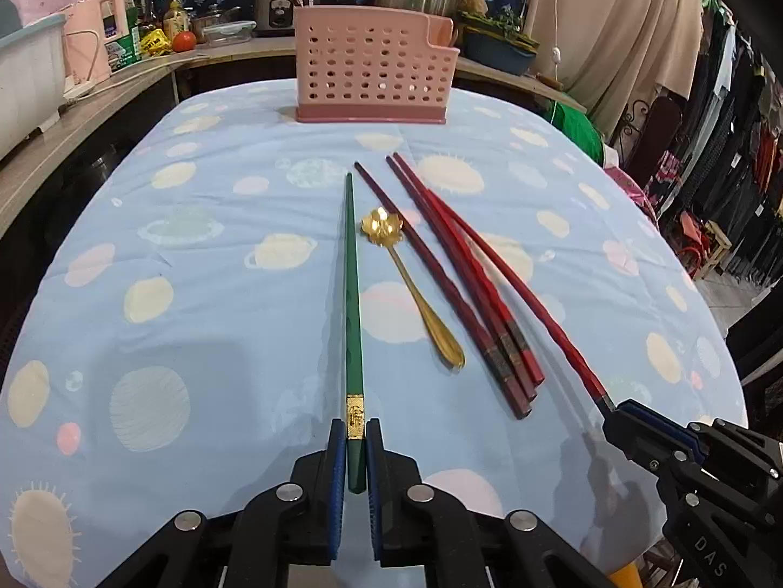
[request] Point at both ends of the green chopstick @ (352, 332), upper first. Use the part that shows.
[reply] (348, 172) and (357, 493)
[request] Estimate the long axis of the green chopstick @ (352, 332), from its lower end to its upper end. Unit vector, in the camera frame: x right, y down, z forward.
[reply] (-0.10, -0.70, 0.71)
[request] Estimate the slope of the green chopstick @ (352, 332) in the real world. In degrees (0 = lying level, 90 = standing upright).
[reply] 6°
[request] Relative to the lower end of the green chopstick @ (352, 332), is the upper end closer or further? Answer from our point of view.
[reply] further
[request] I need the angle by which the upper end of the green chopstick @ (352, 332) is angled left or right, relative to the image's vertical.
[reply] 2° left
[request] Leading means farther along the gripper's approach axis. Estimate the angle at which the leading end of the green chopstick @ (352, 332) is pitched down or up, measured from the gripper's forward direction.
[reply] 37° up
